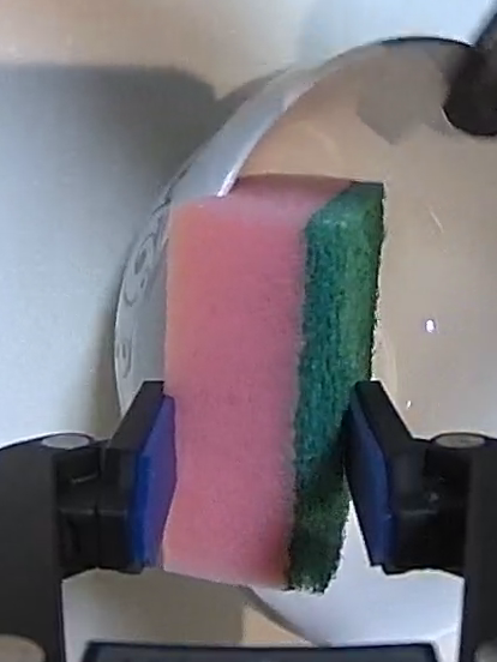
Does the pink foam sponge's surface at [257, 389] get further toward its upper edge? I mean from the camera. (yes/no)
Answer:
no
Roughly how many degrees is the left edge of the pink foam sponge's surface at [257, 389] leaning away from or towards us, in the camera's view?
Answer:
away from us by 10 degrees
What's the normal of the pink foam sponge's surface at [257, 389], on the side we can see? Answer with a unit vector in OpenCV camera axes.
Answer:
[-0.17, 0.20, -0.97]
